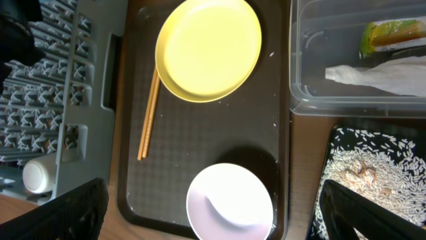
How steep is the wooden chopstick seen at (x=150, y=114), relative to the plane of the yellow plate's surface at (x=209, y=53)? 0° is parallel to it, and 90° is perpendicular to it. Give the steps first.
Ends: upper (x=158, y=68); lower (x=141, y=160)
Axis, lower to upper (right, down, forward): x=0.17, y=-0.98, z=0.00
Other normal: x=-0.35, y=-0.07, z=-0.93
Result: 0°
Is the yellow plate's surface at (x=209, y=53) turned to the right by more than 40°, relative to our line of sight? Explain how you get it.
Normal (right, down, forward): x=-0.35, y=-0.07, z=-0.93
Result: no
